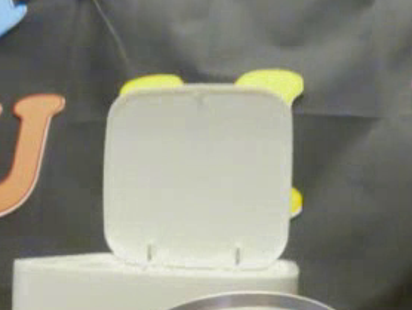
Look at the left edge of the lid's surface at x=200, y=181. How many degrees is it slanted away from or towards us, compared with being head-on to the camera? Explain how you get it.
Normal (right, down, forward): (-0.17, -0.14, -0.98)
Result: Away by 10 degrees
